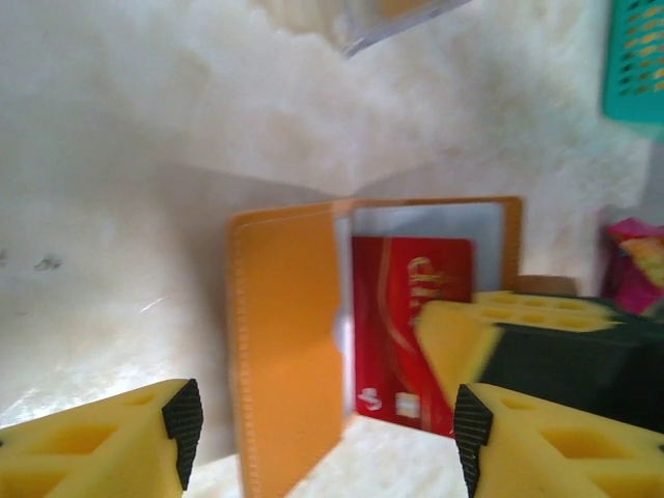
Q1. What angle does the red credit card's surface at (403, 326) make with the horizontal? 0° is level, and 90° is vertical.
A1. 66 degrees

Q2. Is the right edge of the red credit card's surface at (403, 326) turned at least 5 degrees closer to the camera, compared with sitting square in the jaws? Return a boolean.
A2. true

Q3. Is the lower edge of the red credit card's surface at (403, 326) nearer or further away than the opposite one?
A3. further away

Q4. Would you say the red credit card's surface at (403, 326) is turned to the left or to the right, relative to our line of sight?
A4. left

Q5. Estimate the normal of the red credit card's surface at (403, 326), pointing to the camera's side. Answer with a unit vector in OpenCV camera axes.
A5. (-0.41, 0.12, -0.90)

